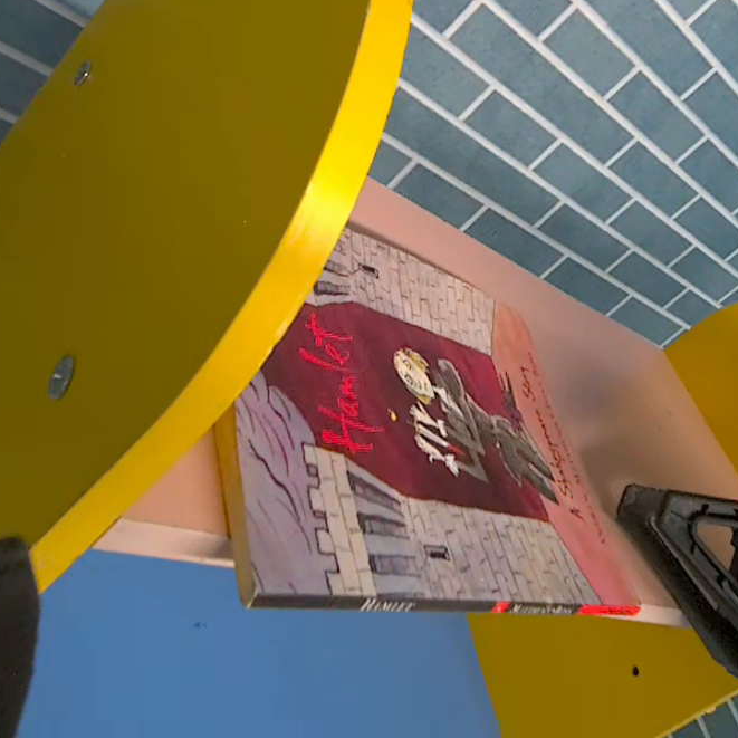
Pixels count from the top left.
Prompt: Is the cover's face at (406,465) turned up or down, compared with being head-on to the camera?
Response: up

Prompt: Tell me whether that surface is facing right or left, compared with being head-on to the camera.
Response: right

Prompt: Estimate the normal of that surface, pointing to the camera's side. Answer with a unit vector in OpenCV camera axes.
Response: [0.68, -0.49, -0.55]

